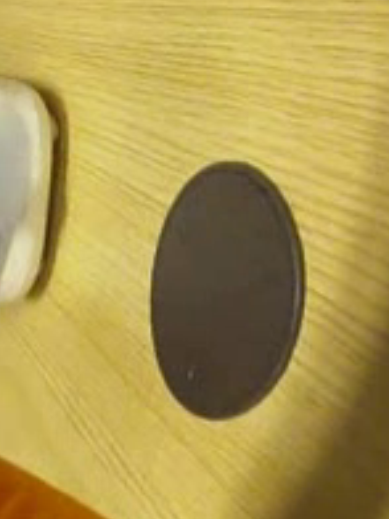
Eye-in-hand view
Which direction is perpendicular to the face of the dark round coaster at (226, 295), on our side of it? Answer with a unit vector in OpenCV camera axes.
[-0.83, -0.07, -0.55]
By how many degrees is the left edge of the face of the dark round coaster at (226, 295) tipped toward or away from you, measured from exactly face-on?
away from me by 54°
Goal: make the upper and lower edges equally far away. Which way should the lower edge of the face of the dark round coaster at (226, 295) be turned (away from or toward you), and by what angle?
turn it away from me by 5°
